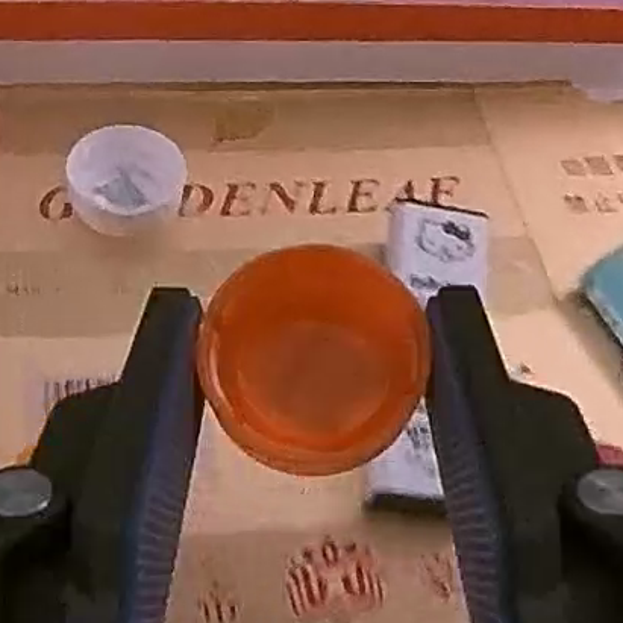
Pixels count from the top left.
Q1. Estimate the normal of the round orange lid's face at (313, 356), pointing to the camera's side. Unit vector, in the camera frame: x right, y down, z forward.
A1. x=0.14, y=-0.12, z=-0.98

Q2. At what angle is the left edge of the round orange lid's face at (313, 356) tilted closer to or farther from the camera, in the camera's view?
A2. 8 degrees closer to the camera

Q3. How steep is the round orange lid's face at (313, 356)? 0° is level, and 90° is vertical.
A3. 24 degrees

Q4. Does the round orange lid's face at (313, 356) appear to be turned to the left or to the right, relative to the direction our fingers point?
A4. To the right

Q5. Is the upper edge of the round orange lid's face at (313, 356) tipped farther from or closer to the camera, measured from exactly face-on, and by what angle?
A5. 4 degrees farther from the camera

